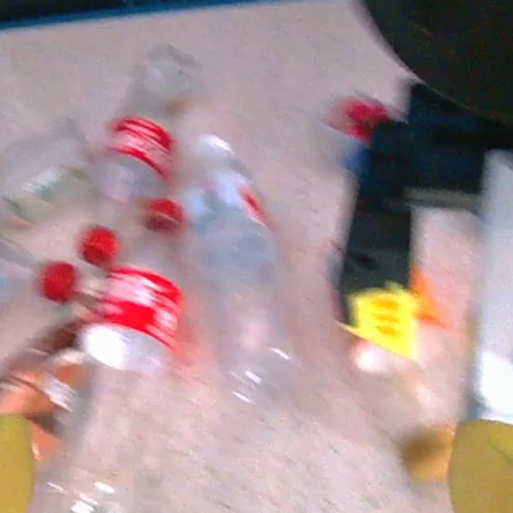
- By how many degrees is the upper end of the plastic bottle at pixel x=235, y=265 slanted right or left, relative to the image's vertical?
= 11° left
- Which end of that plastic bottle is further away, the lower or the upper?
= the upper end
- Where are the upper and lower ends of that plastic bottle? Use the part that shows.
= x=209, y=134 and x=262, y=399
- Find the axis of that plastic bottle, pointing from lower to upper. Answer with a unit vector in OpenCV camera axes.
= x=-0.18, y=-0.81, z=0.56
